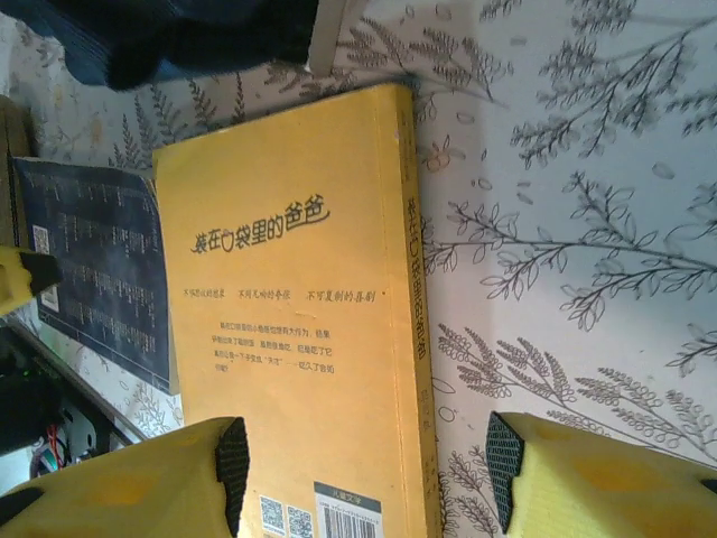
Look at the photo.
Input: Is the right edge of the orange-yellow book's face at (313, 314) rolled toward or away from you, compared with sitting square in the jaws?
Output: Toward
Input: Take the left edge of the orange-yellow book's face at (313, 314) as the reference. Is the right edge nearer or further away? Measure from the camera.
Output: Nearer
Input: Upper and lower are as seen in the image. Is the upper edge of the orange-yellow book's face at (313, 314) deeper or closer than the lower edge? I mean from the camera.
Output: Closer
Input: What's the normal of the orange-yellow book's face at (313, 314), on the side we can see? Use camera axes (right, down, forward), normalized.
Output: x=-0.54, y=0.13, z=-0.83
